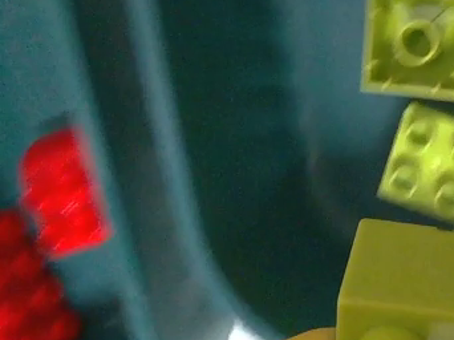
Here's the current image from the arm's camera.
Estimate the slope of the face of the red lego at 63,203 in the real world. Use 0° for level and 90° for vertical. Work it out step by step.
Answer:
Normal (right, down, forward): [-0.49, 0.11, -0.87]
Up: [-0.50, 0.19, -0.85]
Result: 5 degrees
